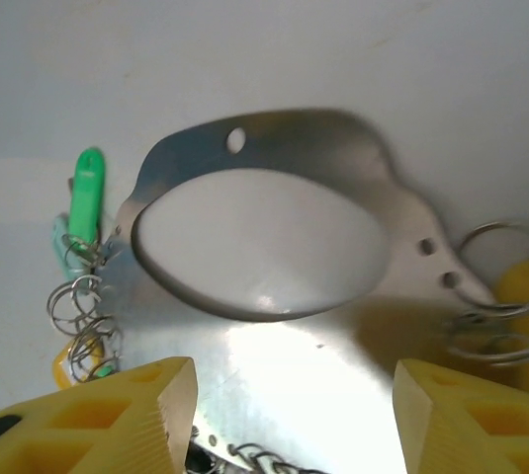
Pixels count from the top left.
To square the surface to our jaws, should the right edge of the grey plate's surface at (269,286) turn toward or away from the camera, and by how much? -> Turn it away from the camera by 34°.
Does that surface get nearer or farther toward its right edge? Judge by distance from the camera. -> Nearer.
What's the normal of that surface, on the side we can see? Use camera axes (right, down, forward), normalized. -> (-0.61, 0.05, -0.79)
